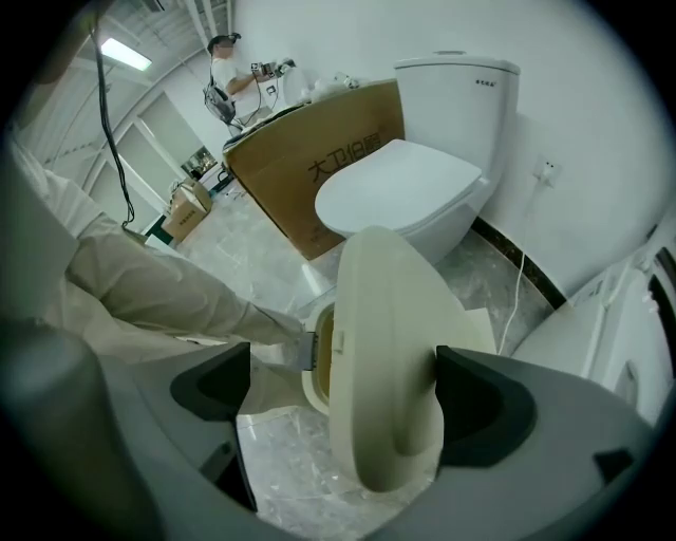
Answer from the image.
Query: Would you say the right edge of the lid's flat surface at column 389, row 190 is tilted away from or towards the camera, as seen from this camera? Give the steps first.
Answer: Normal (right, down, forward): (-0.34, -0.43, -0.83)
Result: towards the camera
